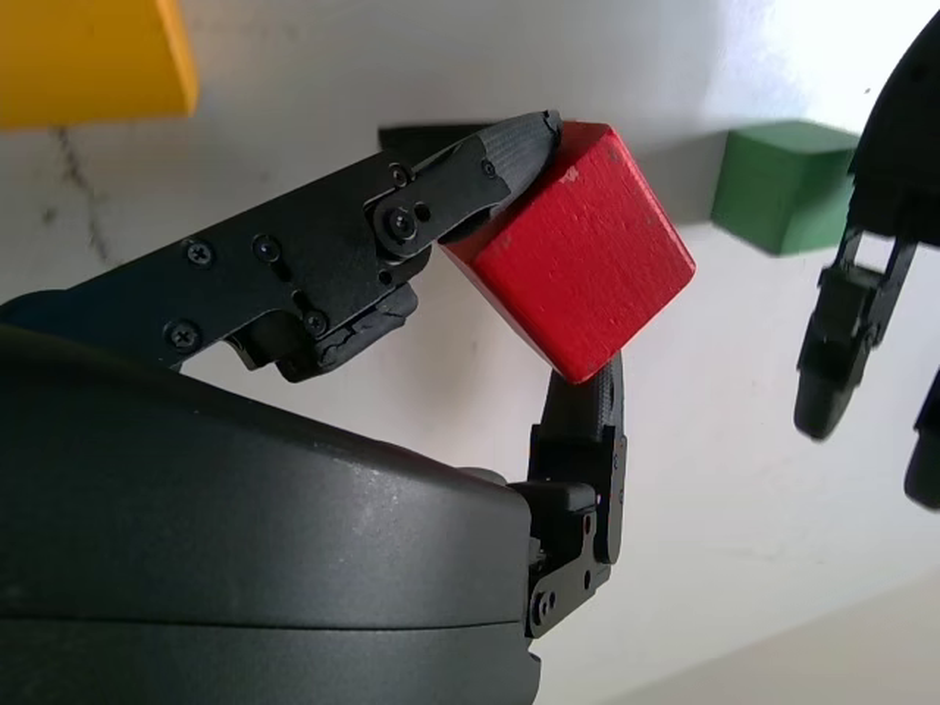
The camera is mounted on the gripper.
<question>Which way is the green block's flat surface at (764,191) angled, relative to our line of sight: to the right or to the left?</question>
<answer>Left</answer>
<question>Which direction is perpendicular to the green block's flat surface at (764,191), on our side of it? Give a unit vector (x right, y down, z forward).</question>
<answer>x=-0.94, y=0.20, z=-0.29</answer>
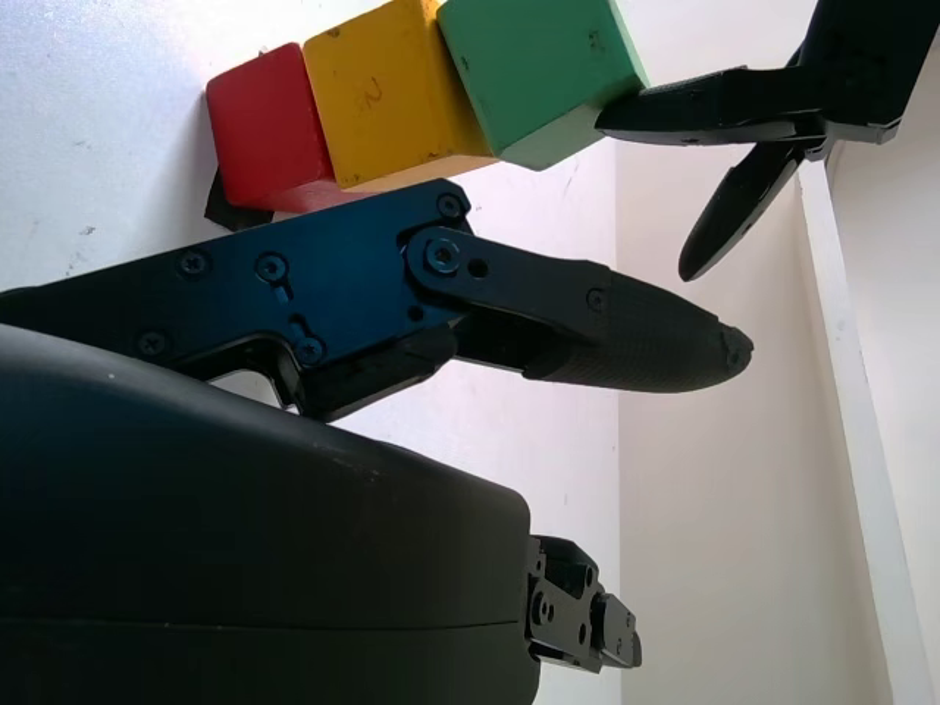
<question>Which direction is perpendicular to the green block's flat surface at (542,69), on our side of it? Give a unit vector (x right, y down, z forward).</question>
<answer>x=-0.25, y=0.32, z=-0.91</answer>
